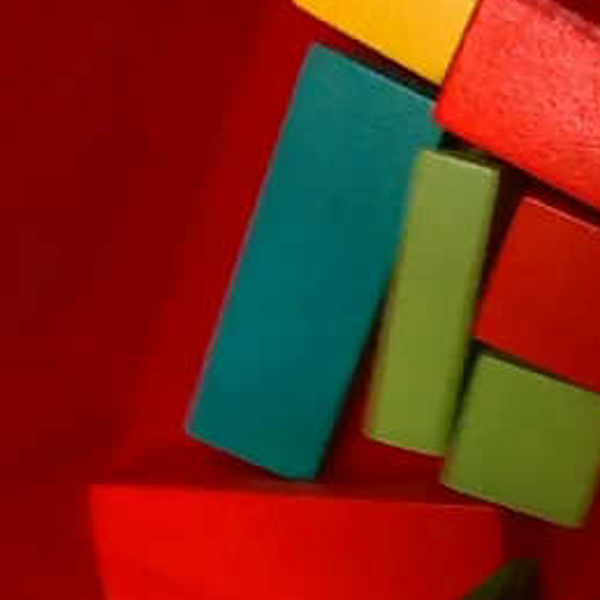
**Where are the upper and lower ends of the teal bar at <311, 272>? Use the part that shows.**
<375, 70> and <250, 467>

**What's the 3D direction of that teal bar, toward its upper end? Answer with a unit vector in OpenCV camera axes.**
[0.30, -0.92, -0.25]

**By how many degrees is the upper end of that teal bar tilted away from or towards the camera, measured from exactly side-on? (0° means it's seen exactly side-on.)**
towards the camera by 13 deg

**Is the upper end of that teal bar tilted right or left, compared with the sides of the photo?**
right

